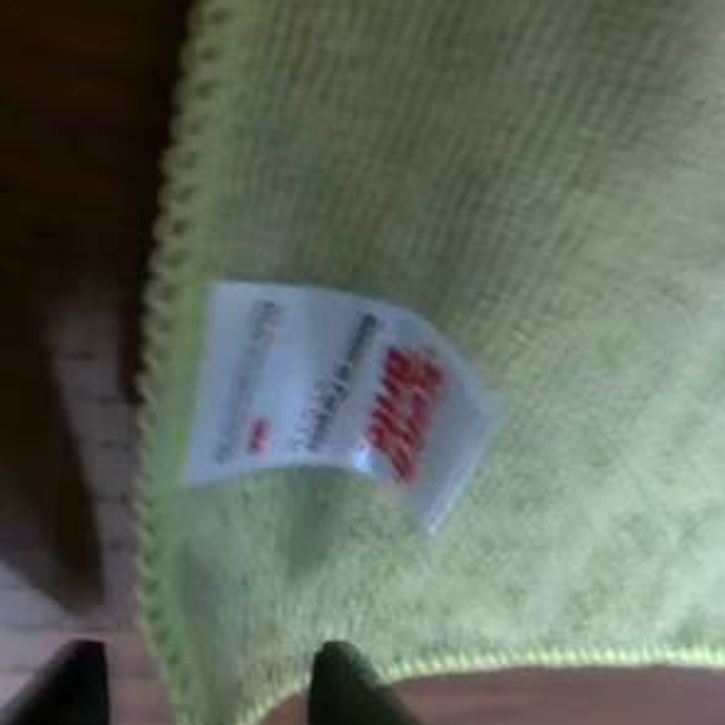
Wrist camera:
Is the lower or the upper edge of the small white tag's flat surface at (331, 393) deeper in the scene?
lower
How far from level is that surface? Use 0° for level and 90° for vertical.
5°
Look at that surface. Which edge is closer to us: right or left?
left
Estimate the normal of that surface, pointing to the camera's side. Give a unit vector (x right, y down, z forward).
(0.47, 0.44, -0.76)
